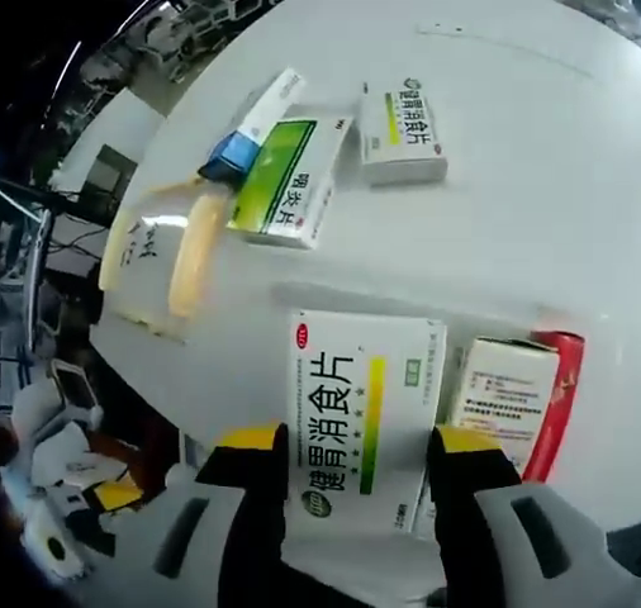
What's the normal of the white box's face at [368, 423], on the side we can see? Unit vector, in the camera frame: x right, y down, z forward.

x=-0.23, y=-0.01, z=-0.97

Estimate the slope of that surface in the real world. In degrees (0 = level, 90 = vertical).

10 degrees

